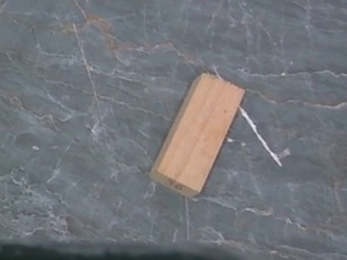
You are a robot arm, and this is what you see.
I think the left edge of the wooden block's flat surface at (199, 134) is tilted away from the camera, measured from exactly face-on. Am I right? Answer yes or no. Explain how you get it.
Normal (right, down, forward): x=0.34, y=-0.37, z=-0.87
Result: no

